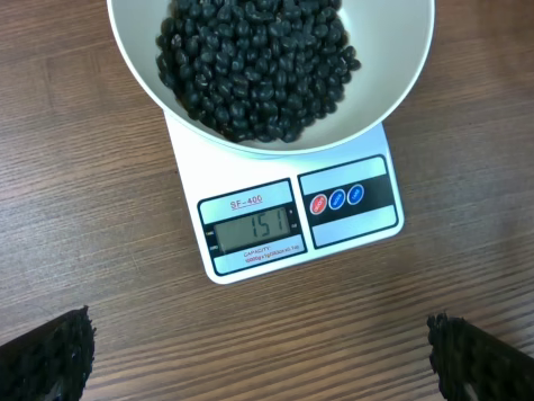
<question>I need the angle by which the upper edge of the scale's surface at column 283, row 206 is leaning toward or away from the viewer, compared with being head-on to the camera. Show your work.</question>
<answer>Normal (right, down, forward): [0.13, 0.03, -0.99]
Result: 3° toward</answer>
